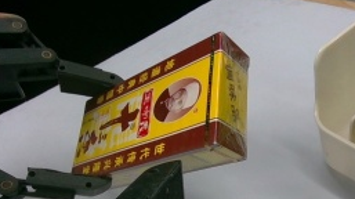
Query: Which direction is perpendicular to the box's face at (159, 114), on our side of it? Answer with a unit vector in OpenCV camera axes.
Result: x=-0.73, y=-0.39, z=-0.56
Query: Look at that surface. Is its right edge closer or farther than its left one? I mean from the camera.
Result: Closer.
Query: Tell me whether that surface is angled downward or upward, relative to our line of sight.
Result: Up.
